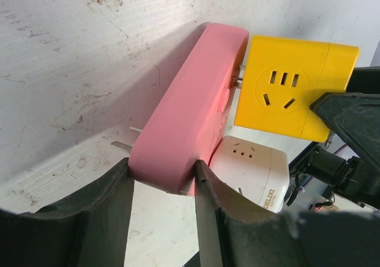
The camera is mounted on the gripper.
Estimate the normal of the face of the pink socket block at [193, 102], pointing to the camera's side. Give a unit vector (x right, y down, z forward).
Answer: (0.01, -0.50, -0.87)
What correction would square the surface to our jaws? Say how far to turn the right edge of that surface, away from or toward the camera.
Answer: turn it away from the camera by 3°
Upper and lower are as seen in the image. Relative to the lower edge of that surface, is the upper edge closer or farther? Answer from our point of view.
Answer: farther
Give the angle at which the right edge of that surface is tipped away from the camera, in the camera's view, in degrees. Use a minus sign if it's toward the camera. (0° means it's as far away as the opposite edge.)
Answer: 1
